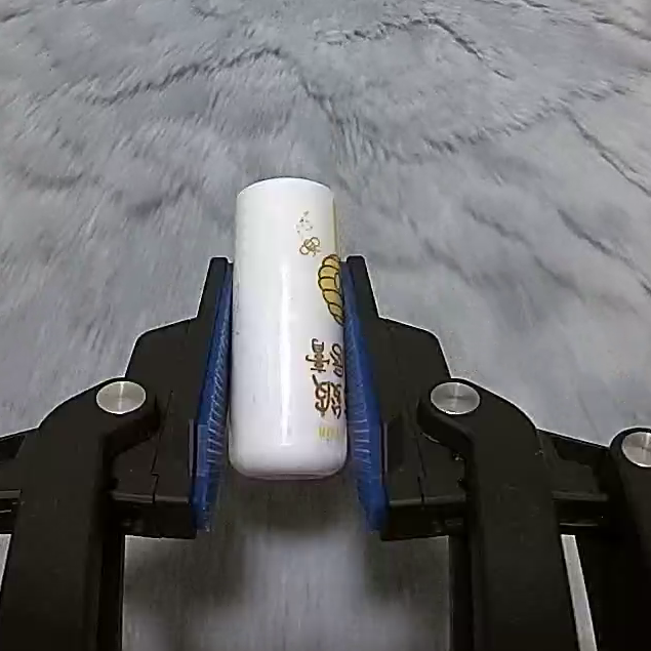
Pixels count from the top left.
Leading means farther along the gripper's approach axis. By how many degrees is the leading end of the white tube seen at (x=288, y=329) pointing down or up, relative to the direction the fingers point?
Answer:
Up by 40°
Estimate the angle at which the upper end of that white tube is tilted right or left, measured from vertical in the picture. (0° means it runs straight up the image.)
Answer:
0°
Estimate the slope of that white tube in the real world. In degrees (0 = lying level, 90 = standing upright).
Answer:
7°
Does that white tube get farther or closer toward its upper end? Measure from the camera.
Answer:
Farther
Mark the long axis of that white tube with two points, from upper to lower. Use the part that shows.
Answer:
(x=288, y=179) and (x=287, y=478)
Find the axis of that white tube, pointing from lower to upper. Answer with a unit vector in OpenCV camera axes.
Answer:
x=-0.03, y=-0.96, z=0.29
